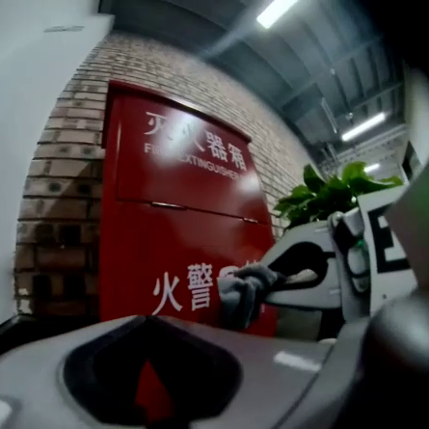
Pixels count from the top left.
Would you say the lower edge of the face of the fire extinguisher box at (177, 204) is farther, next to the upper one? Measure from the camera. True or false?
false
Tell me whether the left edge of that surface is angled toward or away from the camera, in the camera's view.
toward
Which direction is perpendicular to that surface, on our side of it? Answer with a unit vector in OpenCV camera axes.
(0.69, -0.29, -0.66)
